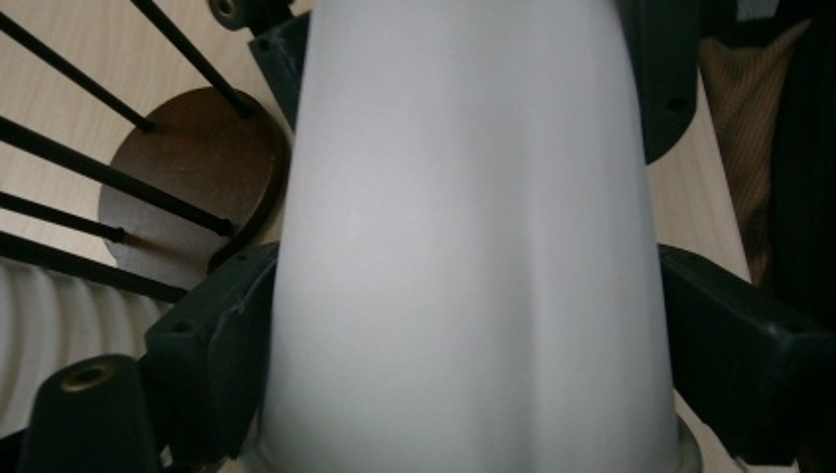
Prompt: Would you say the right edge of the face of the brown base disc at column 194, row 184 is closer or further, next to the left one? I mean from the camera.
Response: Closer.

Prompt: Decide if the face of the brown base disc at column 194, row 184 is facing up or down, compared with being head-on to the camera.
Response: Up.

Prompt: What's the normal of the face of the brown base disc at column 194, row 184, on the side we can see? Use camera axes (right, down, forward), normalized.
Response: (-0.23, -0.33, -0.92)

